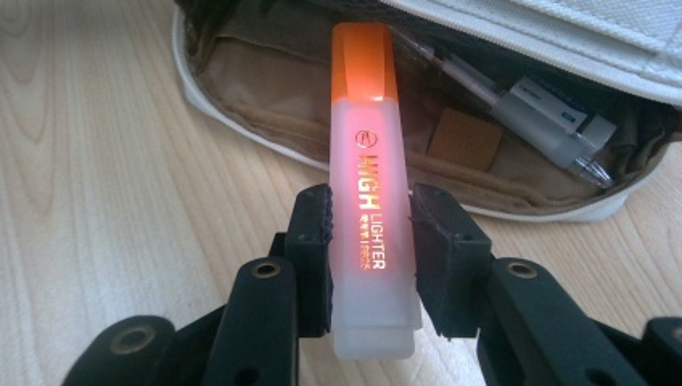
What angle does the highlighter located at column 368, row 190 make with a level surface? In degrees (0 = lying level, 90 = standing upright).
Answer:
2 degrees.
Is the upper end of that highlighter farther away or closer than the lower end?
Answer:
Farther away.
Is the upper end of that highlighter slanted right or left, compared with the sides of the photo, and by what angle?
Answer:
Left by 3 degrees.
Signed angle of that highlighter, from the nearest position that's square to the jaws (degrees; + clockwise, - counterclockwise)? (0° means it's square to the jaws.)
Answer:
-1
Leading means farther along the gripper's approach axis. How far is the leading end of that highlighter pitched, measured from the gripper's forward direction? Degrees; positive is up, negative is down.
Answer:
46
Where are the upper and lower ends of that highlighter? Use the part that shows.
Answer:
column 358, row 22 and column 377, row 358
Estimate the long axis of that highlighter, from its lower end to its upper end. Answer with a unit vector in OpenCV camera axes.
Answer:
x=-0.02, y=-0.90, z=0.44
